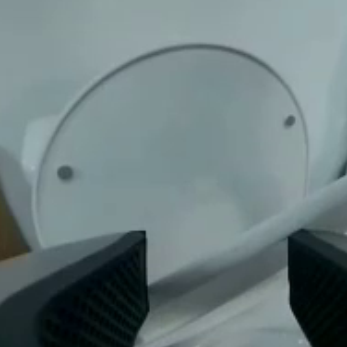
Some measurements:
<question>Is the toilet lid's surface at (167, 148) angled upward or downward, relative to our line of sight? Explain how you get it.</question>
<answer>Normal (right, down, forward): x=0.35, y=0.44, z=-0.82
Result: downward</answer>
